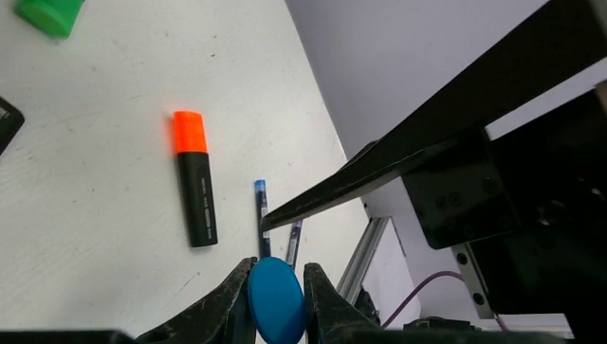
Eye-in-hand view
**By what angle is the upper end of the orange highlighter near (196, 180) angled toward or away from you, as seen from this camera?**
Away by 7°

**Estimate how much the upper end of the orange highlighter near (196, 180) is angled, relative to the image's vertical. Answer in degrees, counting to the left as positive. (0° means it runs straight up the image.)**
5

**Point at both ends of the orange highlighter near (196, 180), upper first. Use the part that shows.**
(189, 110) and (202, 246)

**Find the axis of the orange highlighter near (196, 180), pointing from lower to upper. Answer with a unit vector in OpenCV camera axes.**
[-0.09, -0.99, 0.13]

